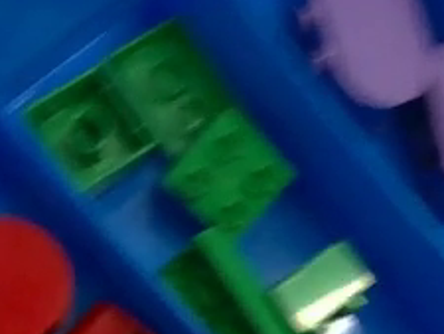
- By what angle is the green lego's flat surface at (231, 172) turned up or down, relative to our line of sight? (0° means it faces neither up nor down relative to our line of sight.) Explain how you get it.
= Normal (right, down, forward): [0.16, -0.04, -0.99]
Result: 2° up
